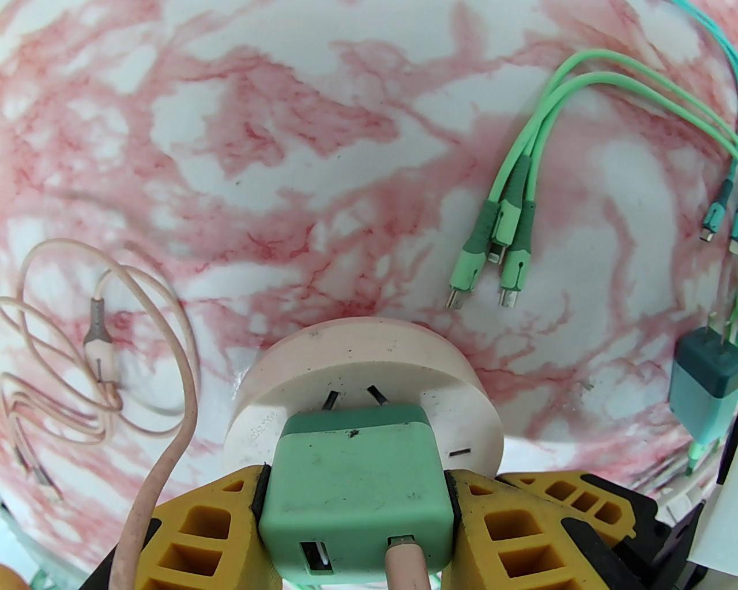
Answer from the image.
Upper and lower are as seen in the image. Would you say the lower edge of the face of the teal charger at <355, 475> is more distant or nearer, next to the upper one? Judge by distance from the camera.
nearer
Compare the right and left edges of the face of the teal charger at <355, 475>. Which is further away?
left
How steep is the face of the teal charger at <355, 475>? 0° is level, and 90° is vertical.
88 degrees
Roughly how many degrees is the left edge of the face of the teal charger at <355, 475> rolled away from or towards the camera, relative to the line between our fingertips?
away by 8 degrees
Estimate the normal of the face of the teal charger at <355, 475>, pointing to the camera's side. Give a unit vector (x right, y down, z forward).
(-0.12, -0.95, -0.28)
